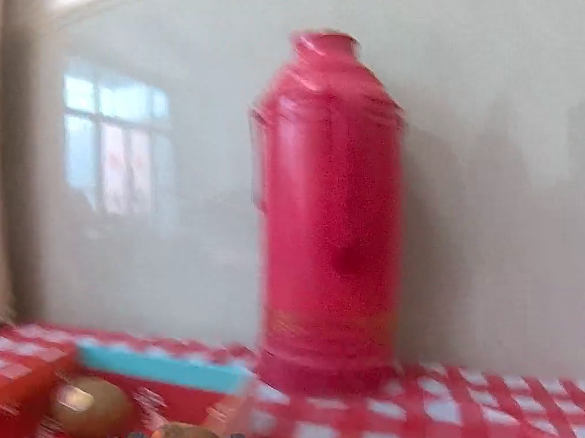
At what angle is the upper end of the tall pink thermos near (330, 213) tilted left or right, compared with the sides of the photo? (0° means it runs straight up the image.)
0 deg
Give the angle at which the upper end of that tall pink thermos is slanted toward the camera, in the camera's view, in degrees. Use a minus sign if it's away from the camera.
3
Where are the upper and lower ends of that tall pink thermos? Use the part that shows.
(321, 31) and (321, 397)
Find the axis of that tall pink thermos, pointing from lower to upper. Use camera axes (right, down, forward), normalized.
(0.01, -1.00, -0.06)
